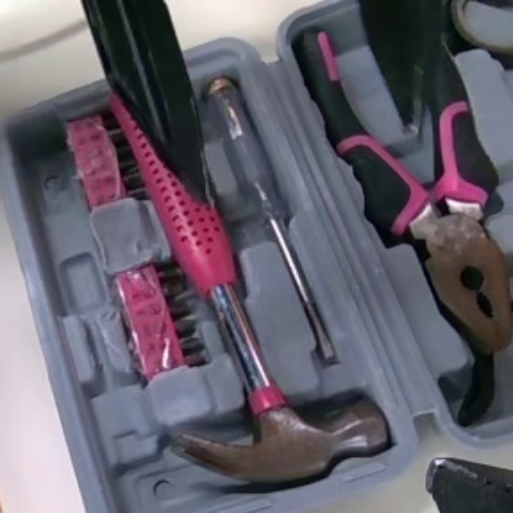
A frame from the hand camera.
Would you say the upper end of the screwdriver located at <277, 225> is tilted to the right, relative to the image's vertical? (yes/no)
No.

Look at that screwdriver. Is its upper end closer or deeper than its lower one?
Deeper.

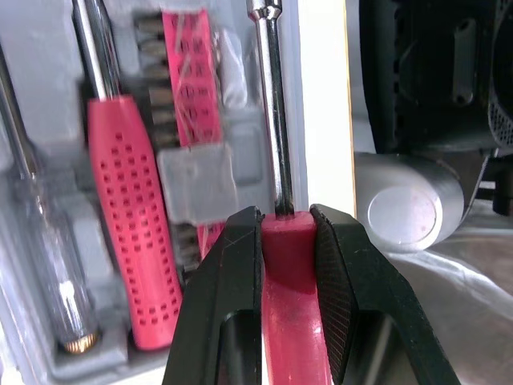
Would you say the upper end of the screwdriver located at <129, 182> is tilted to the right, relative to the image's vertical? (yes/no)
No.

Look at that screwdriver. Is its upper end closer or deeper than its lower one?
Closer.

